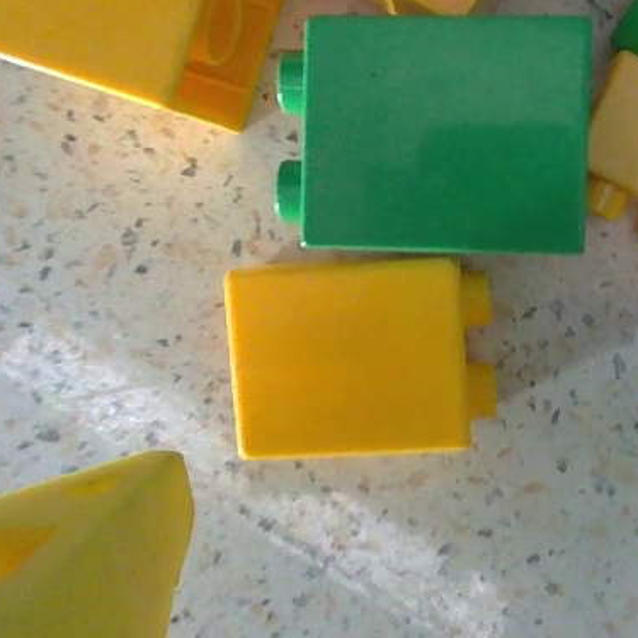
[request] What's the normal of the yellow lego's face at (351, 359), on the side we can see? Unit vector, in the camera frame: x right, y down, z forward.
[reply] x=-0.21, y=0.17, z=-0.96
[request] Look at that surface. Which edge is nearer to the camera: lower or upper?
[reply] Upper.
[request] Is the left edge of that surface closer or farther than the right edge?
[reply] Farther.
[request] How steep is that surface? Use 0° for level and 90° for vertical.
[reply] 0°.
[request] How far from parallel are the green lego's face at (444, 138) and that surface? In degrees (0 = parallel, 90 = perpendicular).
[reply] 1°.
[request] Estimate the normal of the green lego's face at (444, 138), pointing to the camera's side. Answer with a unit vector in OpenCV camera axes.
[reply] x=-0.20, y=0.15, z=-0.97
